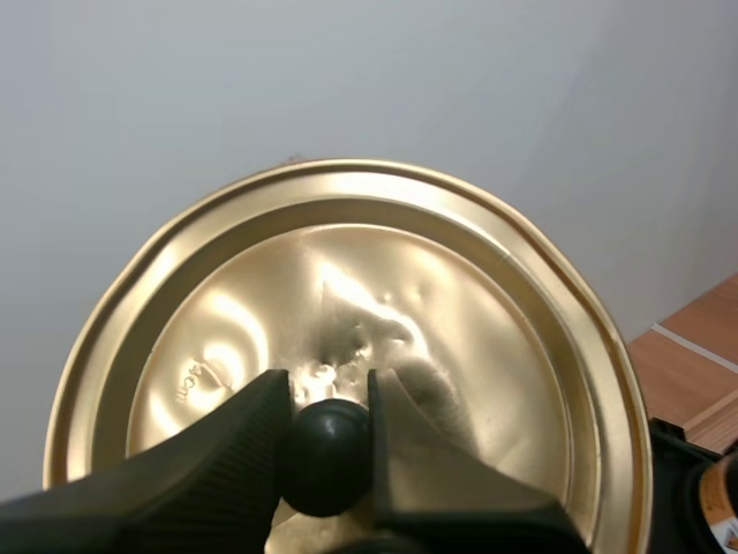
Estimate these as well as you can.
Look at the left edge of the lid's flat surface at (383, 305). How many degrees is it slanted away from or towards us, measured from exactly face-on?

5 degrees away

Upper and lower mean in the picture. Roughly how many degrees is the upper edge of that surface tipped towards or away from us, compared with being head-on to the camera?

7 degrees away

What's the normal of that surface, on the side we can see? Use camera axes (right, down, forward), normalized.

[-0.12, -0.18, -0.98]

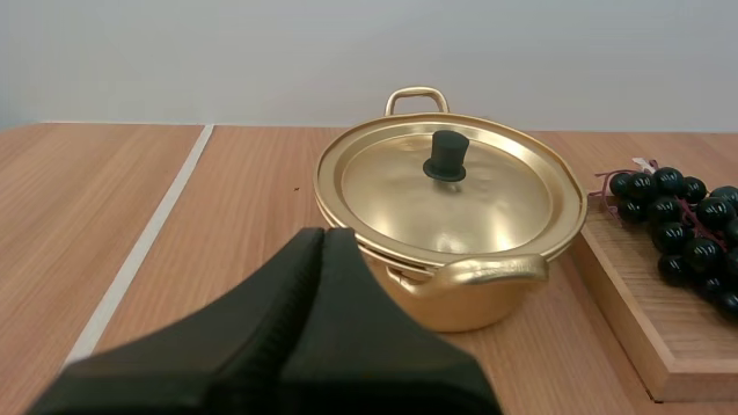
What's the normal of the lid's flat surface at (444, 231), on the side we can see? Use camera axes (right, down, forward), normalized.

[0.02, -0.80, -0.60]

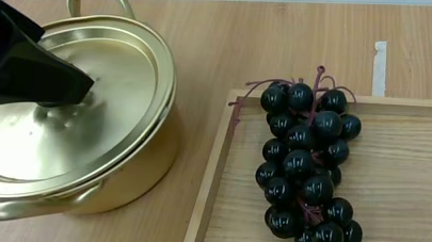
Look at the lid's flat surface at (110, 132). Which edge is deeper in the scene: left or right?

left

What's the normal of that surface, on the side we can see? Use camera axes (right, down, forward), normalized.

[-0.28, -0.60, -0.75]

